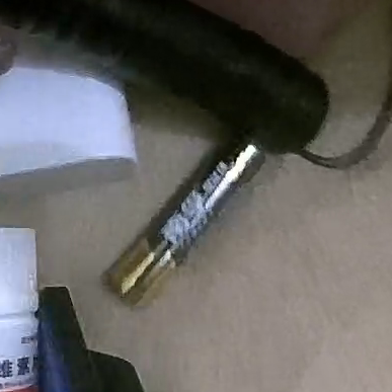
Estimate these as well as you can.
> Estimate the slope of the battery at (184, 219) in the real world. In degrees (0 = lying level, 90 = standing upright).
1 degree
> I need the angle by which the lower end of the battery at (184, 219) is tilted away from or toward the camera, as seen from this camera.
4 degrees away from the camera
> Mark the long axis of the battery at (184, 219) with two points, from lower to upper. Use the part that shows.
(116, 297) and (249, 140)
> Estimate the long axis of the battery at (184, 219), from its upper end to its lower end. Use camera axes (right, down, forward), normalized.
[-0.65, 0.76, 0.02]
